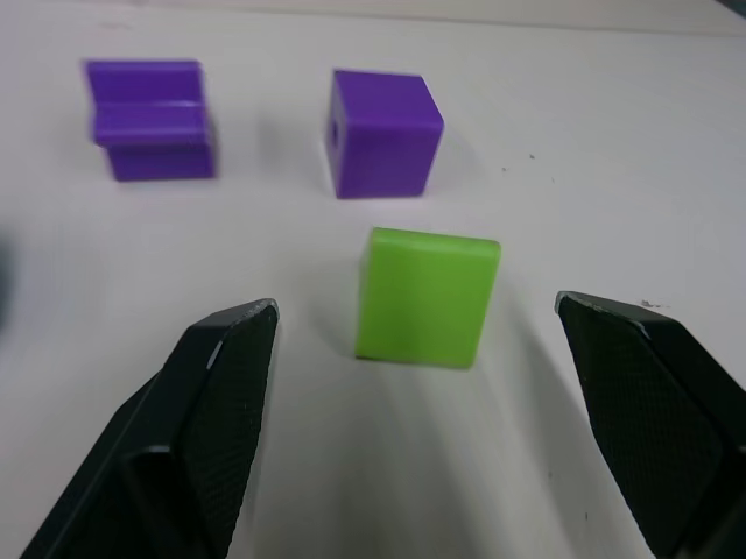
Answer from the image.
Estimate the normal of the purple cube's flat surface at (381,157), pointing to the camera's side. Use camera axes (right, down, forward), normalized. [0.20, 0.73, -0.65]
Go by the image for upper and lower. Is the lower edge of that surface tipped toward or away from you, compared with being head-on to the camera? Away.
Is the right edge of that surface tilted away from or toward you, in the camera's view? Away.
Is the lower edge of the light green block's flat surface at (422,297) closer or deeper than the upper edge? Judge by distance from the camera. Deeper.
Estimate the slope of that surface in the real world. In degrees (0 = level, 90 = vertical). 69°.
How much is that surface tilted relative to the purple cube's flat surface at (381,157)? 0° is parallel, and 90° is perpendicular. 22°.
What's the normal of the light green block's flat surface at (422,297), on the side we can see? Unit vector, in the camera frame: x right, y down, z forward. [0.02, 0.48, -0.88]
